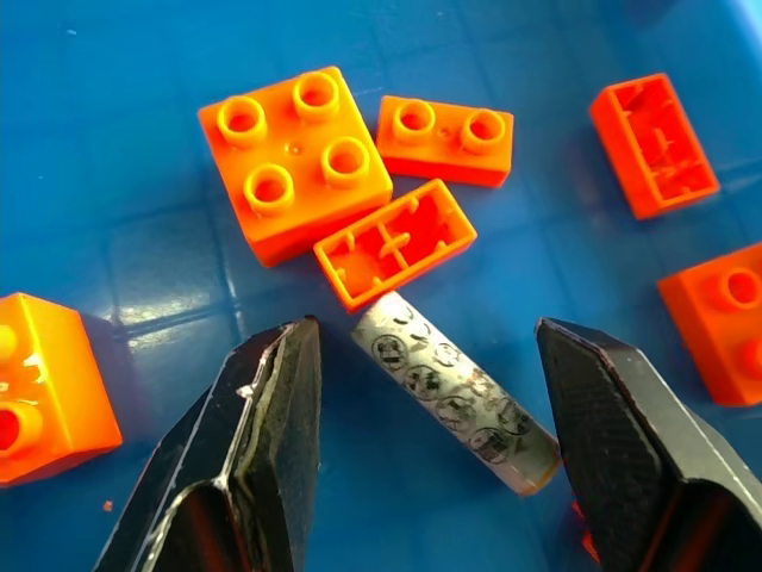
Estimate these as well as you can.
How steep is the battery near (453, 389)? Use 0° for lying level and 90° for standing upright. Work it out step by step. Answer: Ends: left (367, 310); right (550, 478)
Axis, right to left (right, down, forward): [-0.74, -0.67, 0.07]
Up: [0.08, -0.24, -0.97]
Result: 2 deg
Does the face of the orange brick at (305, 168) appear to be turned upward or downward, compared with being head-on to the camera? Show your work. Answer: Normal (right, down, forward): [0.09, -0.23, -0.97]
Result: Upward
